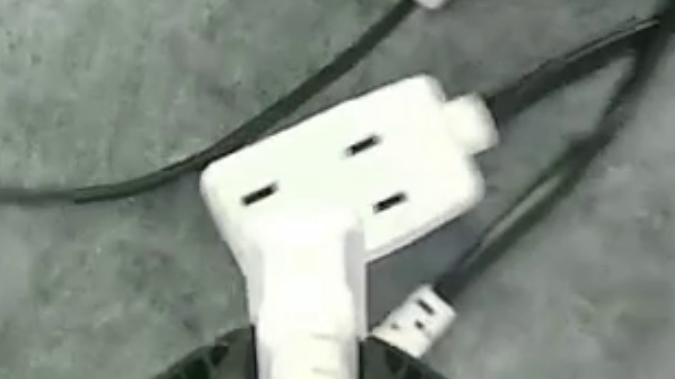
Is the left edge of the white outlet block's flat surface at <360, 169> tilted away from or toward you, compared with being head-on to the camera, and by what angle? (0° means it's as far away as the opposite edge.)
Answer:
3 deg toward.
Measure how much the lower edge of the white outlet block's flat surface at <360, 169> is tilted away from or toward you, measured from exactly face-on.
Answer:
6 deg toward.
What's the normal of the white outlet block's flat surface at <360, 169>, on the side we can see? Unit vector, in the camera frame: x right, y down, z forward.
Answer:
[0.02, -0.09, -1.00]
